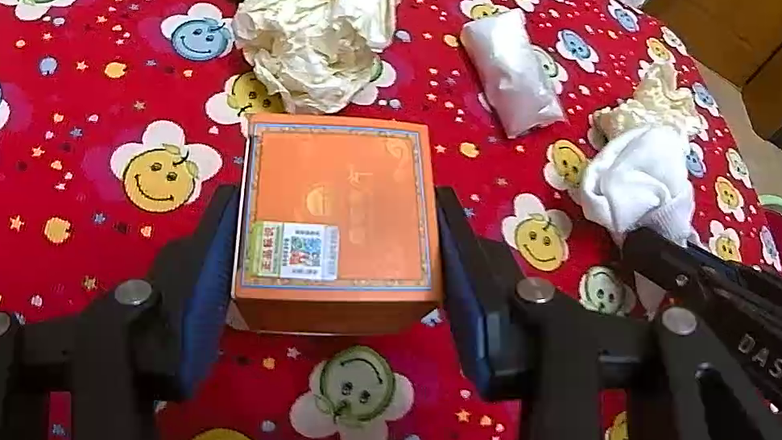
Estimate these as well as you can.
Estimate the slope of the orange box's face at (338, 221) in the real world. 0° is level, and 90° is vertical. 16°.
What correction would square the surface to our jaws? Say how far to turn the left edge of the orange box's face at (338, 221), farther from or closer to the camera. Turn it 4° farther from the camera.
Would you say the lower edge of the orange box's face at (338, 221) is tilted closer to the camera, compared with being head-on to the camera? Yes.
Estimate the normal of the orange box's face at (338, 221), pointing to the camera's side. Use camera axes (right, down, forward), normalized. (0.17, -0.28, -0.94)
